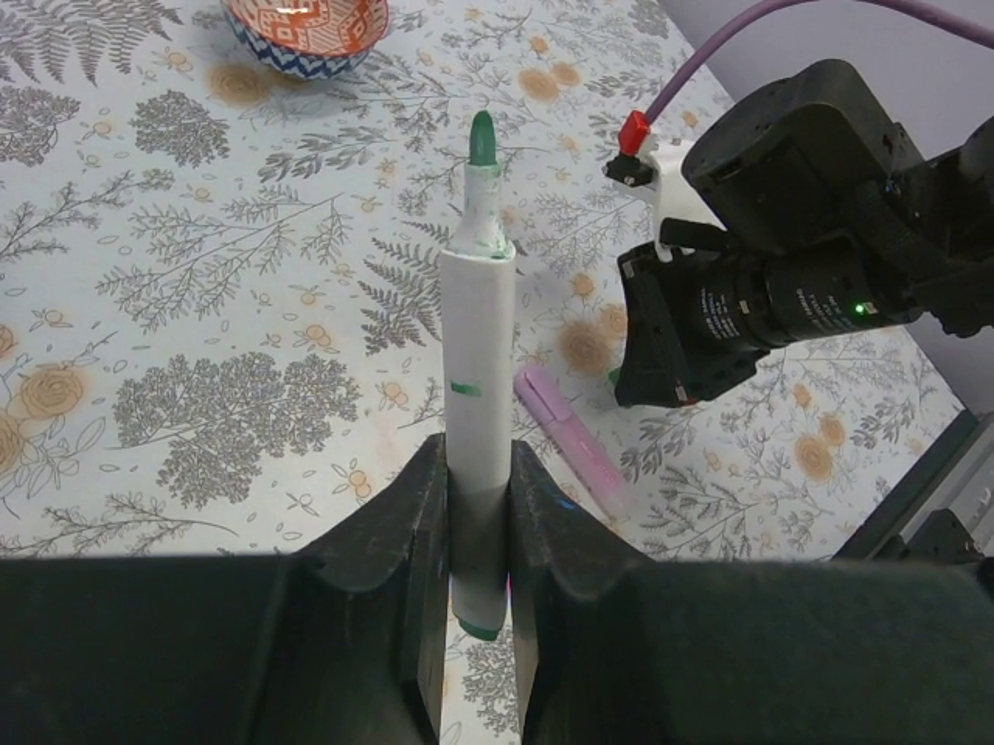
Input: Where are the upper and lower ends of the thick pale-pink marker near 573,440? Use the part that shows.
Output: 522,368 and 626,515
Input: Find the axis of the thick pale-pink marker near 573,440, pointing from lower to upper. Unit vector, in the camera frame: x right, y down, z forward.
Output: (-0.58, -0.82, 0.05)
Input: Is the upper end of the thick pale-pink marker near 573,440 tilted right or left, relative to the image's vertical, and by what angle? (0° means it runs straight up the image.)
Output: 35 degrees left
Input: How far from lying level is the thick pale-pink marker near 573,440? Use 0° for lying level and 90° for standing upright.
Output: 3 degrees
